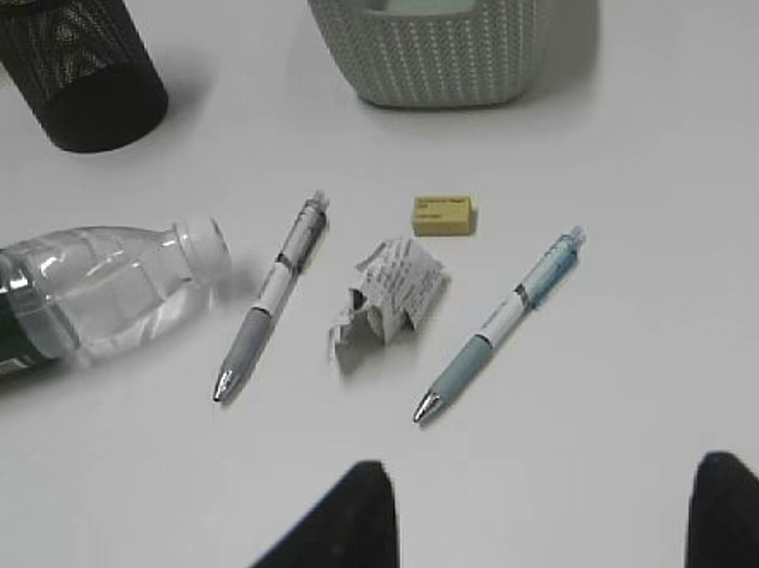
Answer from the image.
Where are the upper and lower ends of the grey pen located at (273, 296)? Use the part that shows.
(325, 193) and (219, 402)

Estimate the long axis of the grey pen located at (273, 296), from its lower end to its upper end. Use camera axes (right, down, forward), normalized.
x=0.30, y=-0.74, z=0.60

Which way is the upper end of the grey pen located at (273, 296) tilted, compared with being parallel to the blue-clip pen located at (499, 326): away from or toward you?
away

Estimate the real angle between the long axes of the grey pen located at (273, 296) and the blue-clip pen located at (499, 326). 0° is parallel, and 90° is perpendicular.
23°

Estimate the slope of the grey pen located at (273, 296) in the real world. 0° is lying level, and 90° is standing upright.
0°

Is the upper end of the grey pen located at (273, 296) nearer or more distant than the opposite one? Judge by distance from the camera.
more distant

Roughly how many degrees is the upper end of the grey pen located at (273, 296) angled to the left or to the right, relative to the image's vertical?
27° right

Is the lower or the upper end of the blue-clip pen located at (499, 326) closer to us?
lower

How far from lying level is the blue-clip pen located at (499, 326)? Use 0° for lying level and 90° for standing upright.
1°

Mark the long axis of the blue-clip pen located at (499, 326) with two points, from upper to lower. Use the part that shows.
(583, 231) and (415, 421)

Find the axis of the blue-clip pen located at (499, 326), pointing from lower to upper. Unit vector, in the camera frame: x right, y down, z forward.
x=0.65, y=-0.64, z=0.42

